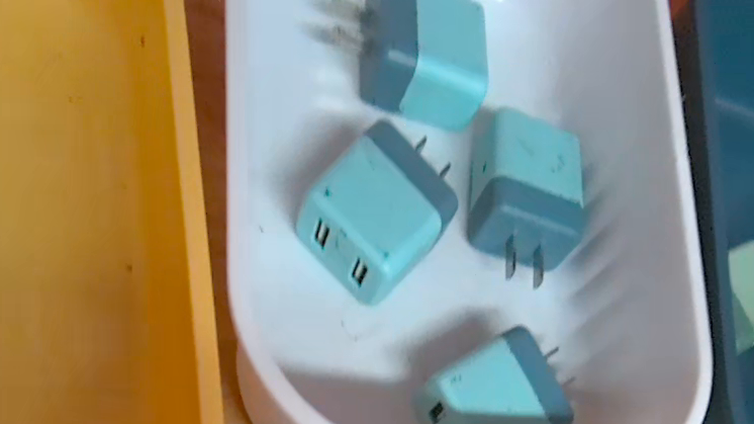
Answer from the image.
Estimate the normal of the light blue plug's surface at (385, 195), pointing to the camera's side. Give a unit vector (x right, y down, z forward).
(0.27, -0.58, -0.77)
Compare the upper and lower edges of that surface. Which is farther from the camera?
Upper
